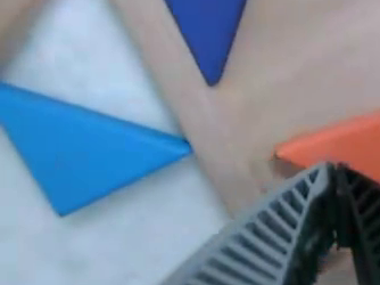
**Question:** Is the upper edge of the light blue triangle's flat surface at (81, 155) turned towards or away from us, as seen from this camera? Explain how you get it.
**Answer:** Normal (right, down, forward): [-0.29, 0.25, -0.92]
Result: Towards us

